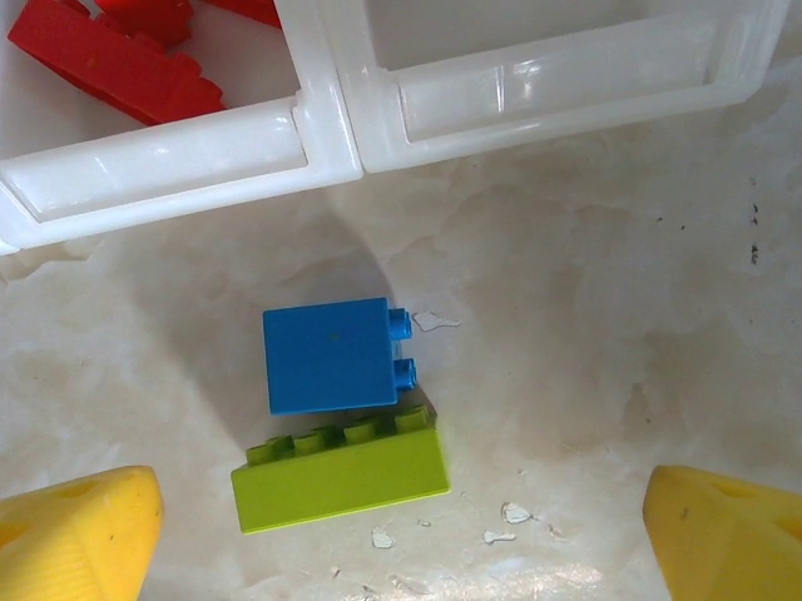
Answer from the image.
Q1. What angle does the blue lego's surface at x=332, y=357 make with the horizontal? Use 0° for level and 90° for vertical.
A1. 1°

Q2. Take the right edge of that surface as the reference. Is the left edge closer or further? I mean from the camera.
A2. further

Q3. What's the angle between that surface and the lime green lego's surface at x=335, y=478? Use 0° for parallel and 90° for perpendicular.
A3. 1°

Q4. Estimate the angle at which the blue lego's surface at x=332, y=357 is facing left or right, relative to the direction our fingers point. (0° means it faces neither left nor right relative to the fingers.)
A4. 6° left

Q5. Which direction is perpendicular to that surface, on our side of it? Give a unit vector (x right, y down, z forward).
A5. [-0.08, -0.09, -0.99]

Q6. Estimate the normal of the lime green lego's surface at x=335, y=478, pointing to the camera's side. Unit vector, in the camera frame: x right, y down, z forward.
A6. [-0.10, -0.09, -0.99]

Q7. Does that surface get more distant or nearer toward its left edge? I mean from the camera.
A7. more distant

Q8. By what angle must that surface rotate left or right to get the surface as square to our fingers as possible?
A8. turn it 6° right

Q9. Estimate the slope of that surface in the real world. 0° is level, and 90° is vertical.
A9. 0°

